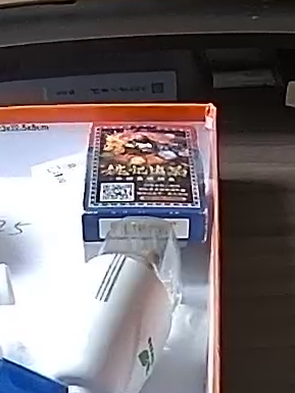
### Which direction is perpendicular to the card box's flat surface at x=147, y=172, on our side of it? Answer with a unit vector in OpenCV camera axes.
x=0.02, y=-0.84, z=-0.55

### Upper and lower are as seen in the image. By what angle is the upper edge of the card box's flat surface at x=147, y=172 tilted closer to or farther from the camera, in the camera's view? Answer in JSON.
{"direction": "farther", "degrees": 59}

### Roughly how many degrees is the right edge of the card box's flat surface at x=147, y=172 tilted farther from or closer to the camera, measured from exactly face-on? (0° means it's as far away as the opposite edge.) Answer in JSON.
{"direction": "farther", "degrees": 2}

